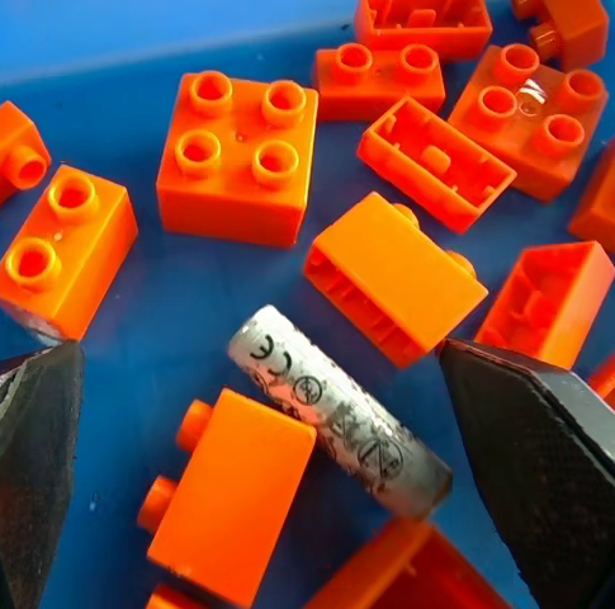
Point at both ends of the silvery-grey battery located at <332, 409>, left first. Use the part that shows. <244, 325> and <434, 506>
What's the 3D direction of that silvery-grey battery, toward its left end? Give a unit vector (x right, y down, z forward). (-0.73, -0.67, 0.09)
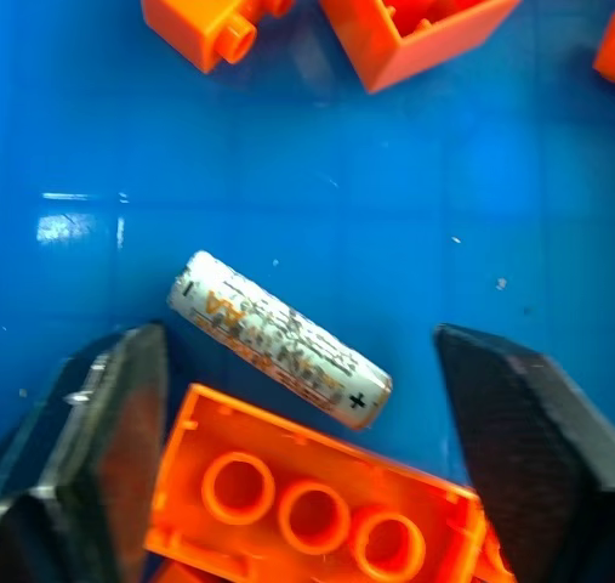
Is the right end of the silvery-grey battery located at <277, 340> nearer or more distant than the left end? More distant
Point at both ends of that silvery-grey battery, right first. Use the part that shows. <379, 411> and <181, 273>
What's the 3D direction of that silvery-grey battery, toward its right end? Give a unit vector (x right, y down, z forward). (0.81, 0.57, 0.13)
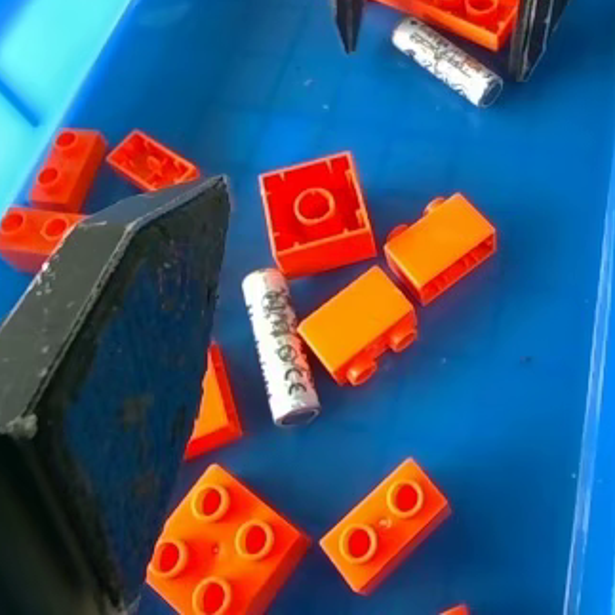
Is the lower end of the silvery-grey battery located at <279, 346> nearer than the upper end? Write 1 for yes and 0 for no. 1
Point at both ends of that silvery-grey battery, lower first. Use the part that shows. <299, 424> and <260, 269>
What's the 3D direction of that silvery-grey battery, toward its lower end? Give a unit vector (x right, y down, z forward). (0.26, 0.87, -0.43)
